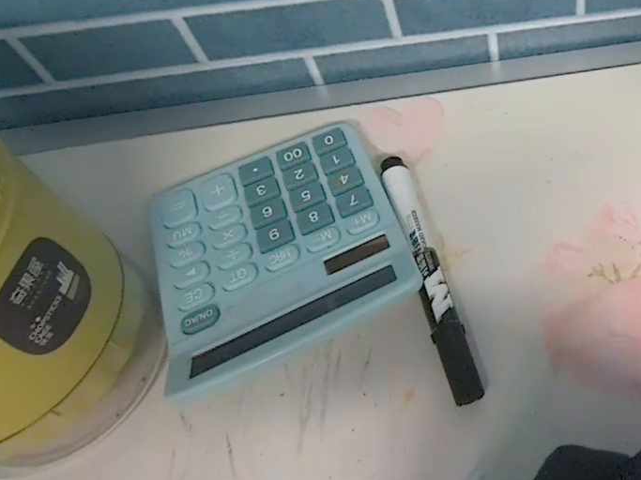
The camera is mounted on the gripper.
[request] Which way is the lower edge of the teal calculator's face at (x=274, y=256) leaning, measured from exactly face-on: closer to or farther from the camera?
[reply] closer to the camera
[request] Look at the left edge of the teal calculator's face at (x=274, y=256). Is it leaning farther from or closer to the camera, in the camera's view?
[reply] farther from the camera
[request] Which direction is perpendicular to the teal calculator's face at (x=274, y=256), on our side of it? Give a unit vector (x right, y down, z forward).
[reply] [-0.31, -0.62, -0.72]
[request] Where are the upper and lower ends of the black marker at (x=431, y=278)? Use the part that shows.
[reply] (x=392, y=155) and (x=470, y=403)
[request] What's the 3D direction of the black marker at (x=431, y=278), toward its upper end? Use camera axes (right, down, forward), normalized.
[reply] [-0.20, -0.82, 0.54]
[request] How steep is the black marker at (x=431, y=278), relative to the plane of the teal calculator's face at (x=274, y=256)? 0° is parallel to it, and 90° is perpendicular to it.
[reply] 10 degrees
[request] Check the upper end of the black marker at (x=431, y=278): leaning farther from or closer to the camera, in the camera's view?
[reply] farther from the camera
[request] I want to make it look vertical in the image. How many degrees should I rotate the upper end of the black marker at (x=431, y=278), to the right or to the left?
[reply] turn it 18 degrees to the right
